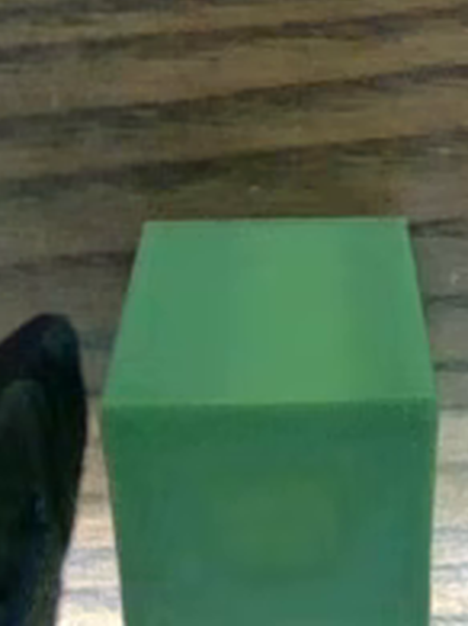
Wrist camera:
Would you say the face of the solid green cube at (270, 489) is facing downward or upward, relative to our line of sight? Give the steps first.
Normal (right, down, forward): (-0.04, 0.53, -0.85)
Result: Down

